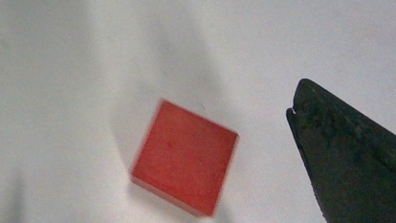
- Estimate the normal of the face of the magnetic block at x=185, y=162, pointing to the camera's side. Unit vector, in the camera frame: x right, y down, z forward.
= x=0.02, y=-0.41, z=-0.91
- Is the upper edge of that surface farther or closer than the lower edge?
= Farther
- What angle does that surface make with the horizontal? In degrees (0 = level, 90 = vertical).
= 9 deg
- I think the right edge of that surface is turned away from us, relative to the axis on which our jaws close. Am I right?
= No
